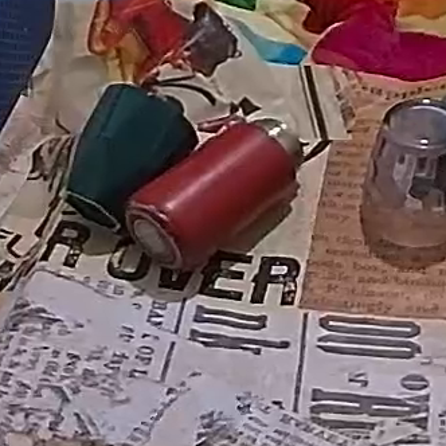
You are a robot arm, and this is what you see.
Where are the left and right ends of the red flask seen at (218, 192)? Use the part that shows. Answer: (142, 249) and (293, 131)
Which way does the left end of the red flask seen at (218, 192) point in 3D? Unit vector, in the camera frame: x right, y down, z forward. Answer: [-0.67, 0.59, -0.46]
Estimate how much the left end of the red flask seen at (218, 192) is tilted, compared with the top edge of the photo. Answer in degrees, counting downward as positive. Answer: 38
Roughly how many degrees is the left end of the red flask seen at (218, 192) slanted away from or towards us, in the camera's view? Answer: Towards by 29°.
